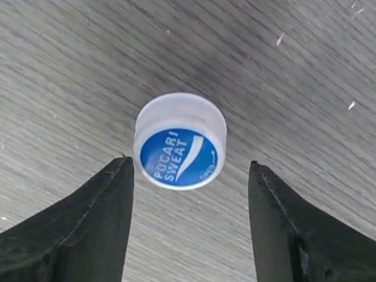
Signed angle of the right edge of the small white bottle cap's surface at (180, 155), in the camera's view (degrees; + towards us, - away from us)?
-1

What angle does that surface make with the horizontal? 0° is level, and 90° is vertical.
11 degrees.

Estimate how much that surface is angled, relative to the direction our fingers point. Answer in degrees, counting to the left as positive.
-3

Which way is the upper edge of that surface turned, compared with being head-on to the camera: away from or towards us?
Towards.

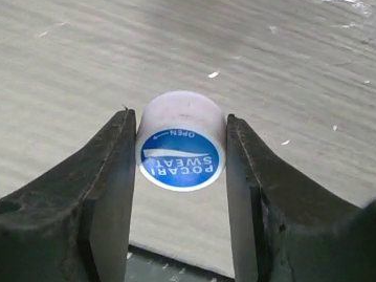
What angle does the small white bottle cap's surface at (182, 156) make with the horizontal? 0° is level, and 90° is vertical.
8 degrees.

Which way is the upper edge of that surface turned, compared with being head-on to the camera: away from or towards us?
Towards.

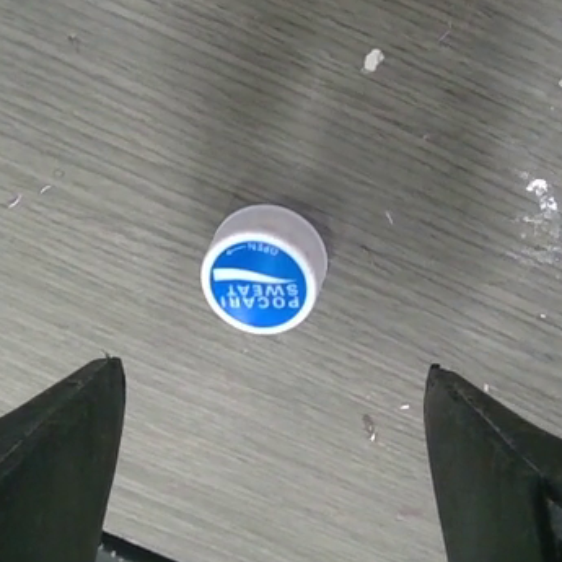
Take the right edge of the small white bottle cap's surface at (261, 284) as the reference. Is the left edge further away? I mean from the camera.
Yes.

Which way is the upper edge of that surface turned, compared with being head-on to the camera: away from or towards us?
Towards.

